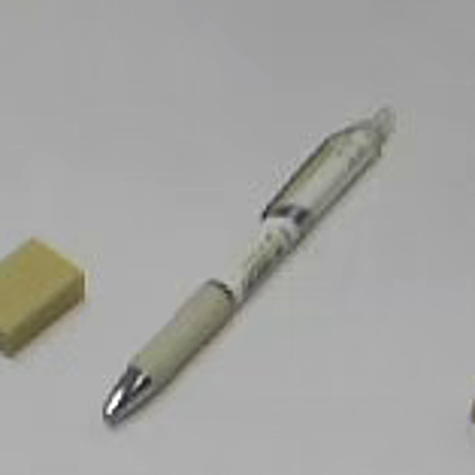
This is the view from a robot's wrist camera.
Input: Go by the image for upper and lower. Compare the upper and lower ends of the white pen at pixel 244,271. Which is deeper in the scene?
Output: Upper.
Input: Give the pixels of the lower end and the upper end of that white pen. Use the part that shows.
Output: 108,423 and 389,108
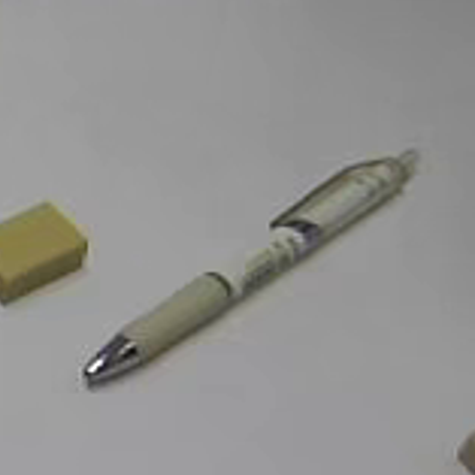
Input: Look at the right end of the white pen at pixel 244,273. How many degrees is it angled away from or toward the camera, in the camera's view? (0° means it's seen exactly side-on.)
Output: Away by 40 degrees.
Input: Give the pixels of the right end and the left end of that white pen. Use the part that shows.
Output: 413,152 and 87,384
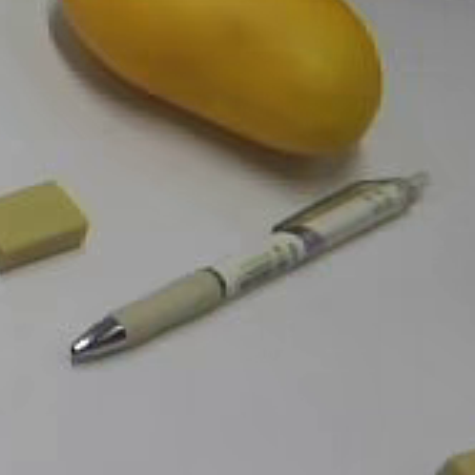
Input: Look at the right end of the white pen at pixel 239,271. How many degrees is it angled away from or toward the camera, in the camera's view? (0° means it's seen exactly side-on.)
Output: Away by 40 degrees.
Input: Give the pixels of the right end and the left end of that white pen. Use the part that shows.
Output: 424,175 and 71,358
